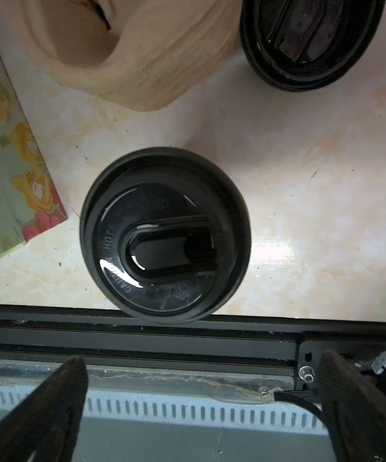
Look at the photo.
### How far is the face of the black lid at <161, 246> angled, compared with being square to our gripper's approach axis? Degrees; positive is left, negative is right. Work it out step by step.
Normal (right, down, forward): [-0.14, 0.25, -0.96]
Fingers: [0.02, -0.49, 0.87]
Result: 7

